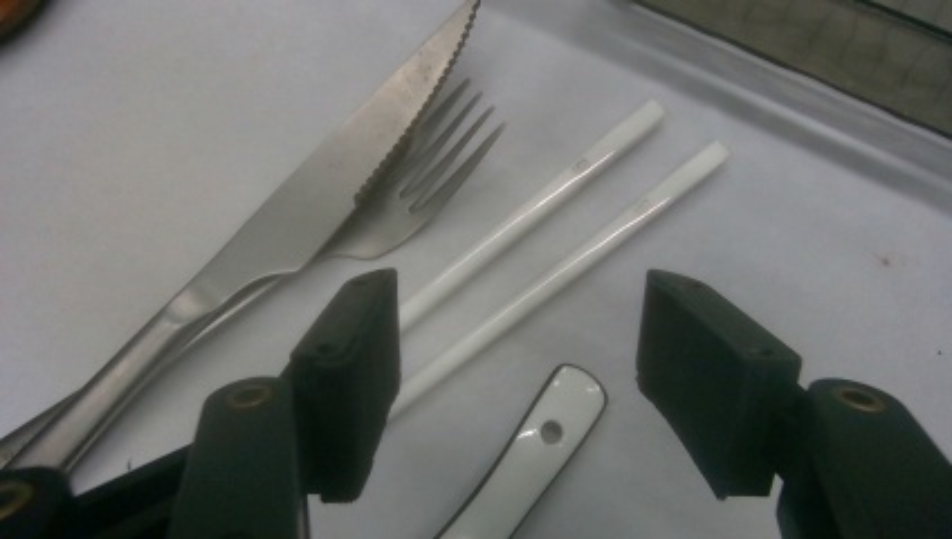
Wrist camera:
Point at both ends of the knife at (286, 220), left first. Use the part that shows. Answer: (29, 476) and (490, 18)
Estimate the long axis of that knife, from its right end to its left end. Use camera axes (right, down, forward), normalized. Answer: [-0.69, 0.72, -0.06]
